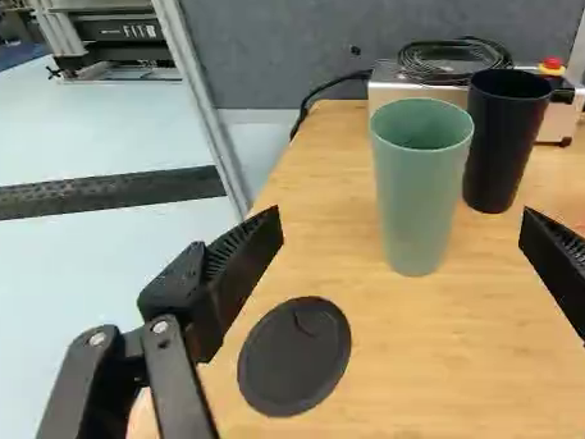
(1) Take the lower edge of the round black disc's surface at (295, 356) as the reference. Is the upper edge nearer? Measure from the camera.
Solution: no
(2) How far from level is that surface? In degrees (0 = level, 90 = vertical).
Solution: 0°
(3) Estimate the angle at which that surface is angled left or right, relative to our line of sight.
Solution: left by 14°
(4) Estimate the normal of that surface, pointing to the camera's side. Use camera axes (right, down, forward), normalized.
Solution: (-0.21, -0.69, -0.69)
